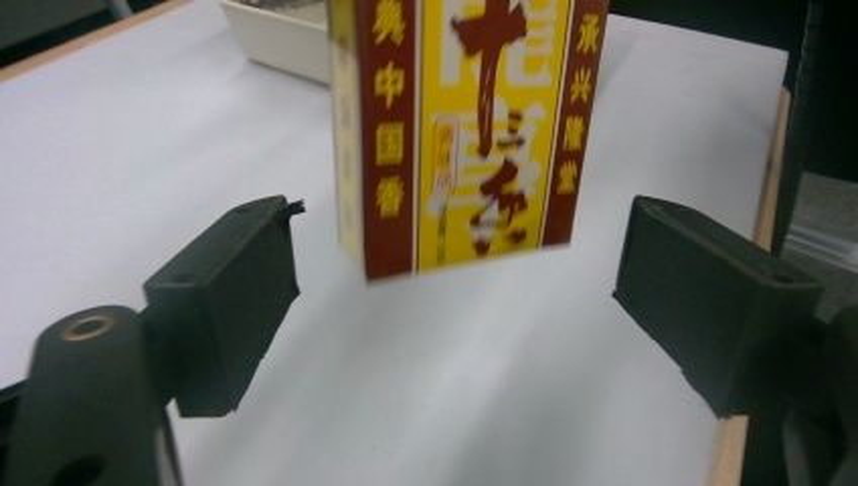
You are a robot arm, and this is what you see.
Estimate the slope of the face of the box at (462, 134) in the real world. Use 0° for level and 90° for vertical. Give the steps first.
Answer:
Normal (right, down, forward): (0.41, 0.34, -0.85)
Up: (-0.01, -0.65, -0.76)
Result: 65 degrees.
